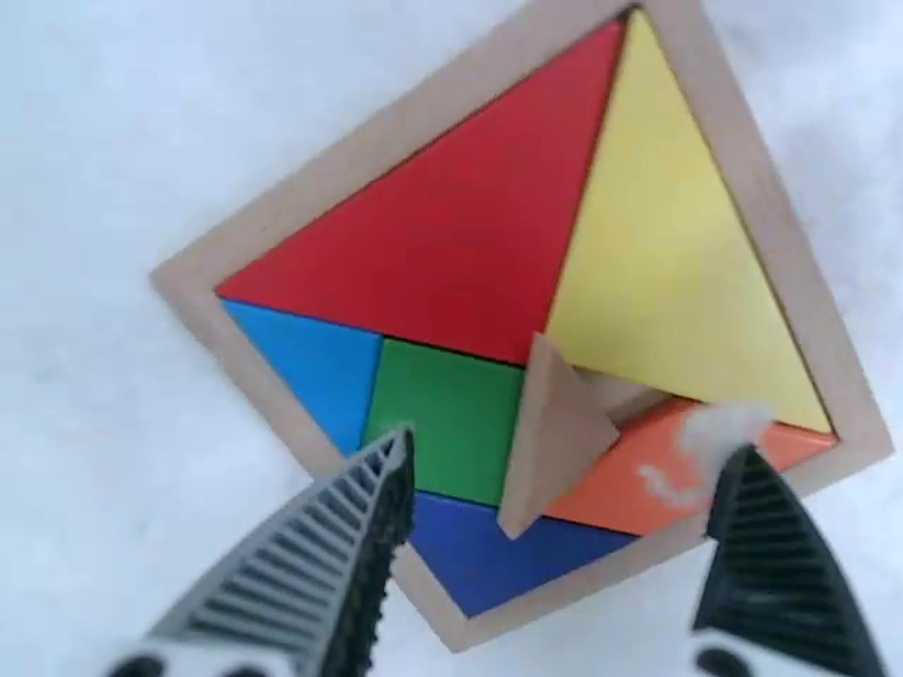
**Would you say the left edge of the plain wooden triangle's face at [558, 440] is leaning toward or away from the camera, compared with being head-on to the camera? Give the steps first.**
Normal (right, down, forward): (0.26, 0.29, -0.92)
Result: Toward the camera

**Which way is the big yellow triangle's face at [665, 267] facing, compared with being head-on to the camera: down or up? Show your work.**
Normal (right, down, forward): (0.03, 0.32, -0.95)
Result: Down

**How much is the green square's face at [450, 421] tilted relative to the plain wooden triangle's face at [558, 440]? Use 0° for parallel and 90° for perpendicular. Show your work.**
Normal (right, down, forward): (-0.03, 0.35, -0.94)
Other normal: (0.26, 0.29, -0.92)
Result: 17°

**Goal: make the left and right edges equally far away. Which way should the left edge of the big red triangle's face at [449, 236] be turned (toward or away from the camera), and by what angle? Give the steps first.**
Normal (right, down, forward): (-0.02, 0.32, -0.95)
Result: Turn it 1° toward the camera

